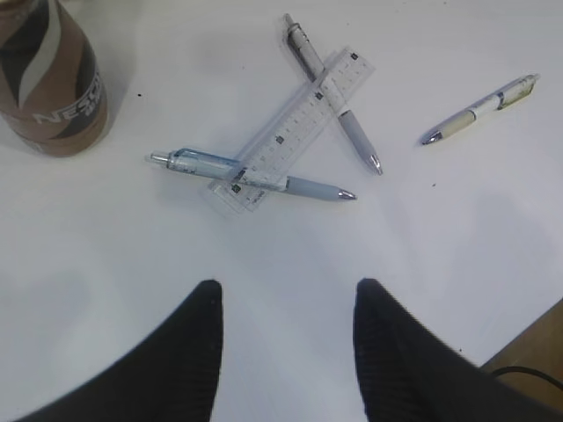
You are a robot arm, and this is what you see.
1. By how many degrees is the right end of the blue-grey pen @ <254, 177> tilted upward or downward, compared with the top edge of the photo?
Downward by 13 deg.
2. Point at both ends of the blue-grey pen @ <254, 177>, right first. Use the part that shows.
<355, 201> and <149, 153>
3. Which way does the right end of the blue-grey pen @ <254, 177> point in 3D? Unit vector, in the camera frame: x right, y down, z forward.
x=0.96, y=0.22, z=0.17
